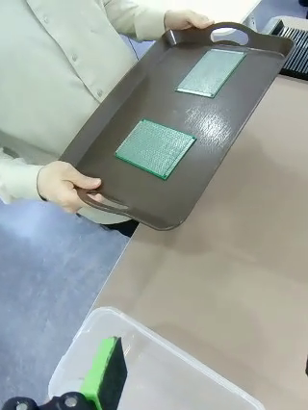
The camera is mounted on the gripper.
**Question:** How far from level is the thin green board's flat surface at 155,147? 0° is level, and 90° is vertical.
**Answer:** 7 deg

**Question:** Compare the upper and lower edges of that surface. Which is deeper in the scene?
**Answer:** upper

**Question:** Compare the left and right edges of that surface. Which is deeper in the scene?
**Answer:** left

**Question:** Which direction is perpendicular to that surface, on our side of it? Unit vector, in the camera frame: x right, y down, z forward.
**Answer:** [-0.44, -0.47, -0.76]

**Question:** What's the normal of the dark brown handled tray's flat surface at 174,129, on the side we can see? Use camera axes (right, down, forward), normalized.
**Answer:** [-0.45, -0.47, -0.76]

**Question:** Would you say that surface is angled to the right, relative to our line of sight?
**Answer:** no

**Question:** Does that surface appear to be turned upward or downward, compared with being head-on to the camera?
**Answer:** up

